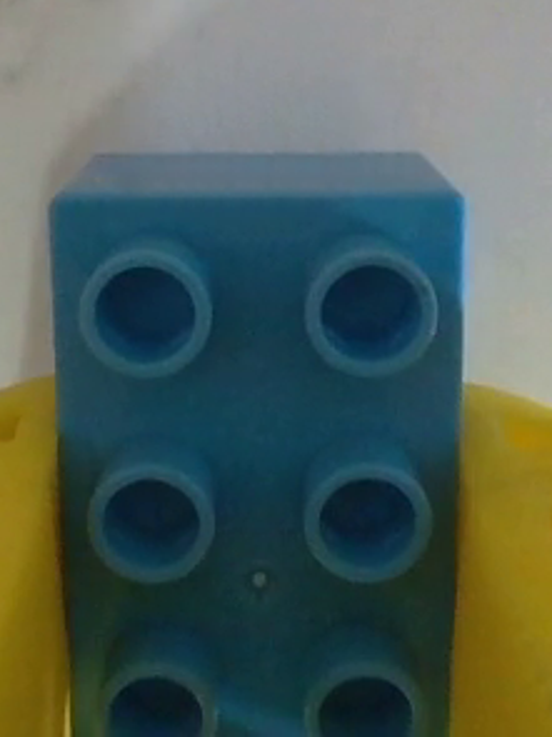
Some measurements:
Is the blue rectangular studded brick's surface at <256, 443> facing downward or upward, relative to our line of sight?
Downward.
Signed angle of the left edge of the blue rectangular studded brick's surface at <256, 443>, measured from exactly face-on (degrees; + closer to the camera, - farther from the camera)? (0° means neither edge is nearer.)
0
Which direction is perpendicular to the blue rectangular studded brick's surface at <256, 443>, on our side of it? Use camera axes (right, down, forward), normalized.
x=0.03, y=0.33, z=-0.94
